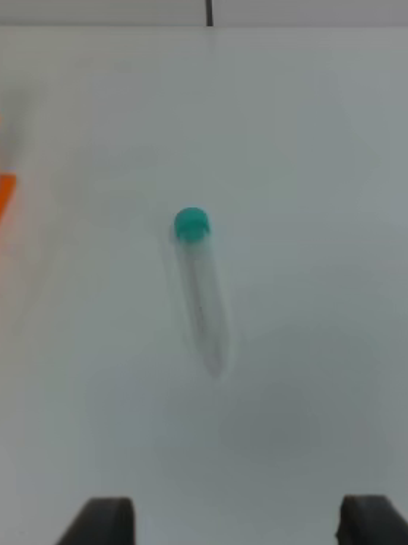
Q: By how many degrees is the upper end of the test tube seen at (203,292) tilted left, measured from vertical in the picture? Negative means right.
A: 10
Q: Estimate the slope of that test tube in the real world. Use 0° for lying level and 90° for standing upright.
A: 2 degrees
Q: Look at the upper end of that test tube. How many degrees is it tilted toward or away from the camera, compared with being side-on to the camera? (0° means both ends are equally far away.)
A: Away from the camera by 41 degrees
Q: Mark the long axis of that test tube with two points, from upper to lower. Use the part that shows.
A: (187,208) and (218,376)
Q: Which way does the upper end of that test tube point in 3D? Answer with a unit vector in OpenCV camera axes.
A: (-0.14, -0.74, 0.66)
